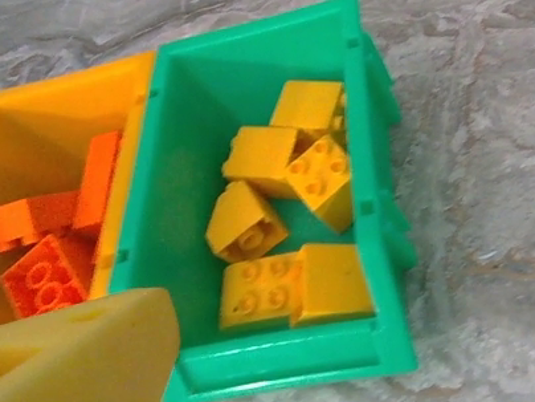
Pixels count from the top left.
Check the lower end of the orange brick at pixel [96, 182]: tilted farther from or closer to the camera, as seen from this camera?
closer

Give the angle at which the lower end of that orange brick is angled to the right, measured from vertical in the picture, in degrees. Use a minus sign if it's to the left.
-12

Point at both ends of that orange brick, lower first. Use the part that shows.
[85, 236] and [107, 130]

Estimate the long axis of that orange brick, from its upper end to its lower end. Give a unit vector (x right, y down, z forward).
(0.03, 0.88, -0.47)

